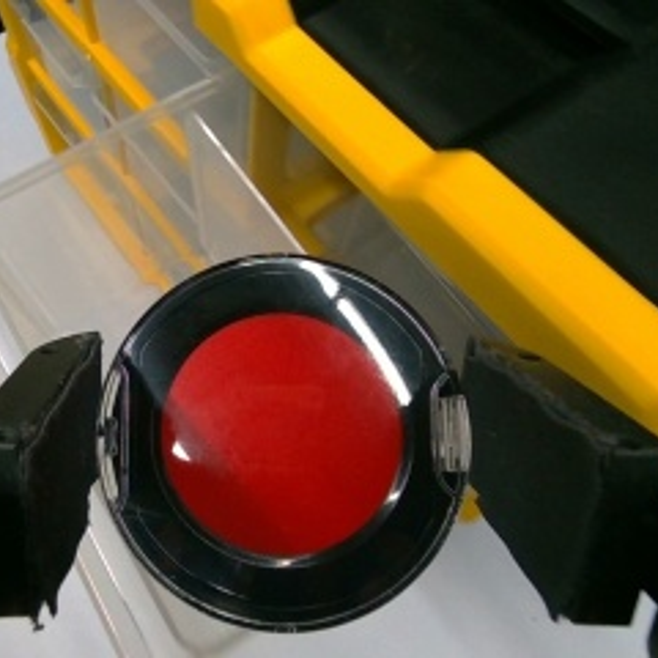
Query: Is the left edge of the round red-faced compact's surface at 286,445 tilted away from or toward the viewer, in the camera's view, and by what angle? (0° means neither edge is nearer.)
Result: 4° toward the viewer
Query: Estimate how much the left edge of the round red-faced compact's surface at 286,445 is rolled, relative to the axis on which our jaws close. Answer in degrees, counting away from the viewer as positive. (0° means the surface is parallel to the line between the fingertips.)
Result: 2
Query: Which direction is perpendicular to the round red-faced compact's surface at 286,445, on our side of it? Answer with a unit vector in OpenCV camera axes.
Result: [0.14, -0.18, -0.97]
